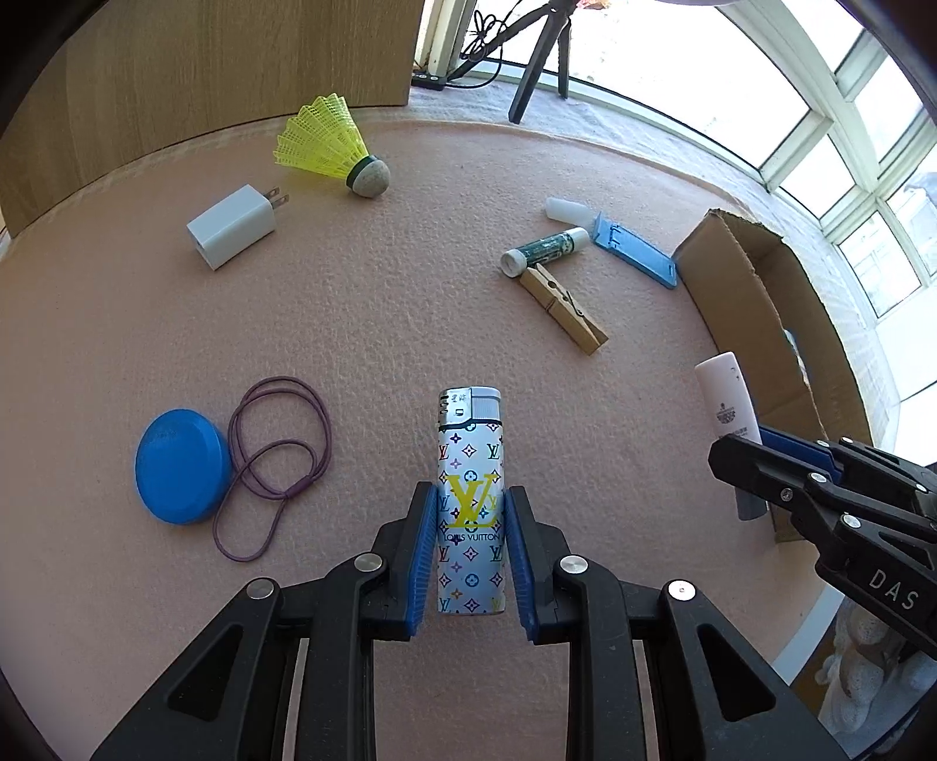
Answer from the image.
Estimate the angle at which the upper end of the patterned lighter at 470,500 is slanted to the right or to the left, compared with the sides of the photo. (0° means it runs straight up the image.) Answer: Right by 2°.
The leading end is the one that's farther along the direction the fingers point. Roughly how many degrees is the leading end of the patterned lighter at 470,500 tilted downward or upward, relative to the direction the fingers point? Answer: Up by 54°.
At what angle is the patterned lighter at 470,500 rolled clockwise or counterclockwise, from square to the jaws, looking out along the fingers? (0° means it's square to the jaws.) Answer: CW by 2°.
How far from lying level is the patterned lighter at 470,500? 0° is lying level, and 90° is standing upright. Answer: 1°.
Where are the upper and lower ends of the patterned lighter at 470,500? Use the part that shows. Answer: 473,386 and 466,614
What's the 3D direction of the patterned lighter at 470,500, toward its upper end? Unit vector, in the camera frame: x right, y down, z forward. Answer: [0.03, -0.91, 0.41]
